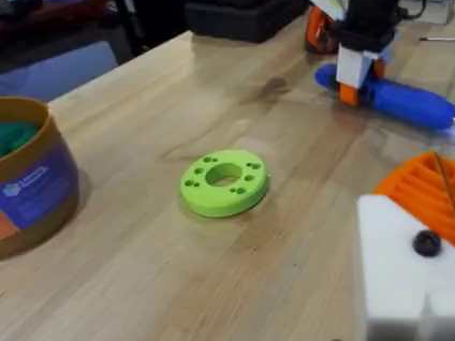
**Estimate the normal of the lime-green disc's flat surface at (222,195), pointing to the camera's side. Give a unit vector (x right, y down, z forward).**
x=-0.20, y=-0.75, z=-0.63

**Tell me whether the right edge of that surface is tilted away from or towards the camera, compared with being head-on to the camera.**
towards

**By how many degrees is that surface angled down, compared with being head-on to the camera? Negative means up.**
-47

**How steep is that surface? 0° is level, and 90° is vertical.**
1 deg

